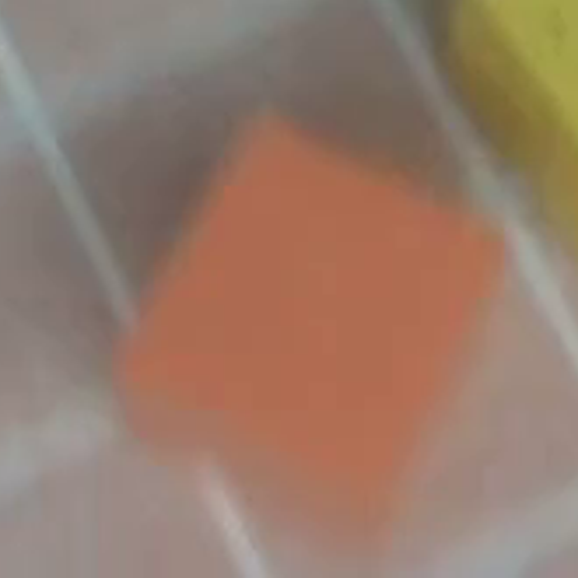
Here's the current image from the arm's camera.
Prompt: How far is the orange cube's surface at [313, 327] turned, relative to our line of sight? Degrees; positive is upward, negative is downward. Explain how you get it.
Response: Normal (right, down, forward): [0.09, -0.22, -0.97]
Result: 12

